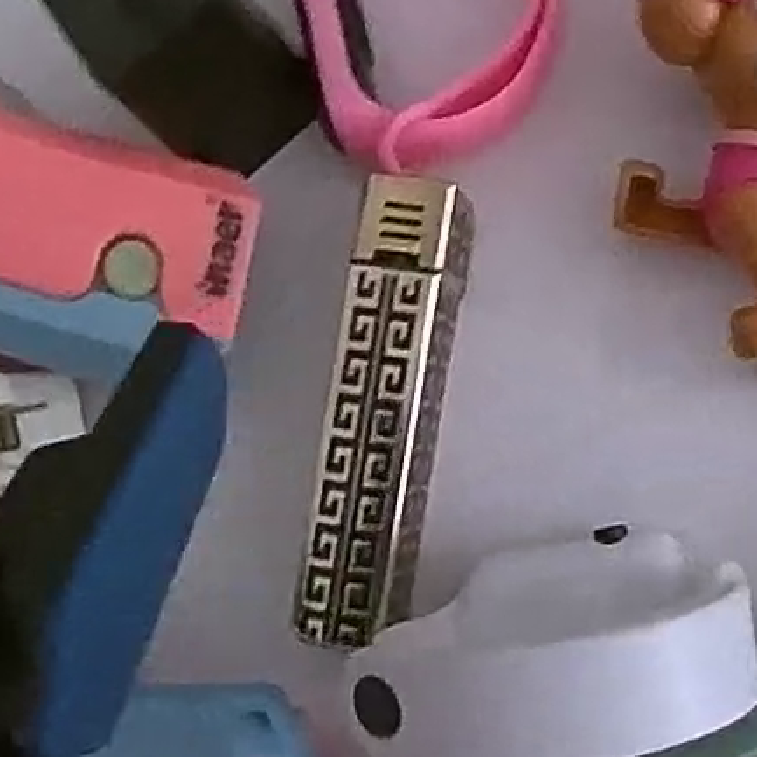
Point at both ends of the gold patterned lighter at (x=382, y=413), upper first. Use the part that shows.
(x=429, y=178) and (x=336, y=647)

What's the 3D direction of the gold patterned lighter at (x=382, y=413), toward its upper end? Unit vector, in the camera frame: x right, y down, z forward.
(0.20, -0.98, 0.03)

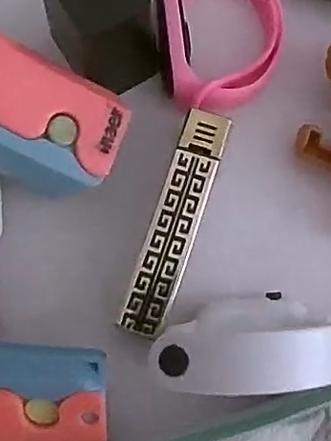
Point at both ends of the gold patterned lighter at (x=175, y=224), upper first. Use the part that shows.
(x=213, y=113) and (x=135, y=333)

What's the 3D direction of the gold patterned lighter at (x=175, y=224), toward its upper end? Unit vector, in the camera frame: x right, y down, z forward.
(0.32, -0.94, 0.14)

